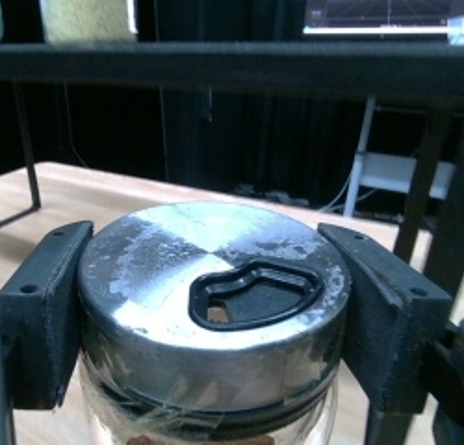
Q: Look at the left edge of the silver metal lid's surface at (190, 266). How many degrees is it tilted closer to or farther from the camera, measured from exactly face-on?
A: 2° closer to the camera
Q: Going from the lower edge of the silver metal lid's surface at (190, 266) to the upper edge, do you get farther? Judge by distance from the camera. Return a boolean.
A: true
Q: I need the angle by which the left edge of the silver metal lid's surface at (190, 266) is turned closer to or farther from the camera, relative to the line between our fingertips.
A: 1° farther from the camera
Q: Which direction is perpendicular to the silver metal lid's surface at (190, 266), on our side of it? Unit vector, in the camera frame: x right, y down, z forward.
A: [0.06, -0.87, -0.49]
